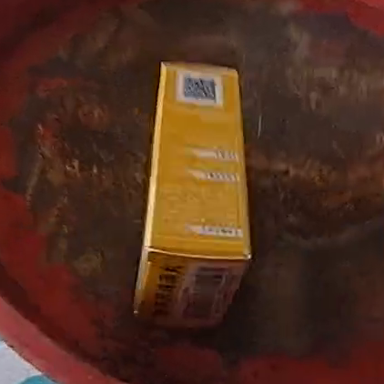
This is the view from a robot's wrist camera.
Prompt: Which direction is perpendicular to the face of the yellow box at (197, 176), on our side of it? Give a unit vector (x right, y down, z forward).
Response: (0.12, -0.61, -0.78)

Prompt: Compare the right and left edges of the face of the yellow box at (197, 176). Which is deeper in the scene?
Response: The right edge.

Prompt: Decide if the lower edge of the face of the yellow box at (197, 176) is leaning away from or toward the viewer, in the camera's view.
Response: Toward.

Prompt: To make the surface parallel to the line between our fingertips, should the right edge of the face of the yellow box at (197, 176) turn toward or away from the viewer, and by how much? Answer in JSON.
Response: {"turn": "toward", "degrees": 5}

